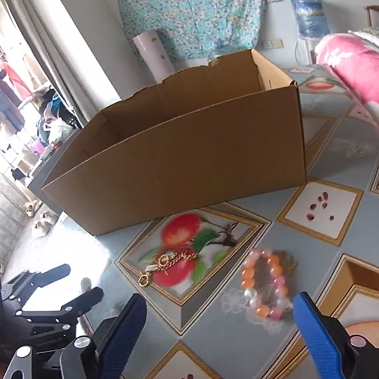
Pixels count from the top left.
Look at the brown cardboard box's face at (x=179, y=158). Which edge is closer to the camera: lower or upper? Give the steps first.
Normal (right, down, forward): x=-0.06, y=0.72, z=-0.69
Result: upper
